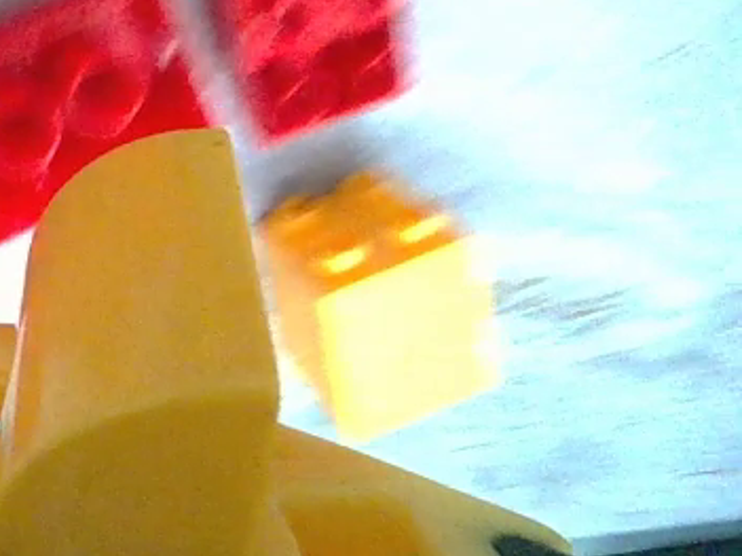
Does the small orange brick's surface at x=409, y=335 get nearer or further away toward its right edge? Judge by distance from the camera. Further away
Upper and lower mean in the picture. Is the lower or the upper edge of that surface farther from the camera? The lower edge
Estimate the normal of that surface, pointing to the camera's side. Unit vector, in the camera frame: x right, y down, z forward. [0.49, 0.47, -0.74]
